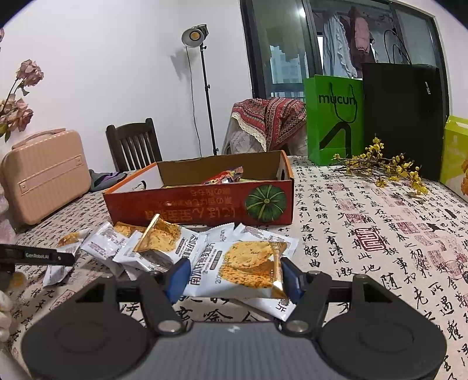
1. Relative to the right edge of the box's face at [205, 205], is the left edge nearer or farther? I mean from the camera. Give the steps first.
Normal (right, down, forward): (-0.13, 0.41, -0.90)
Result: farther
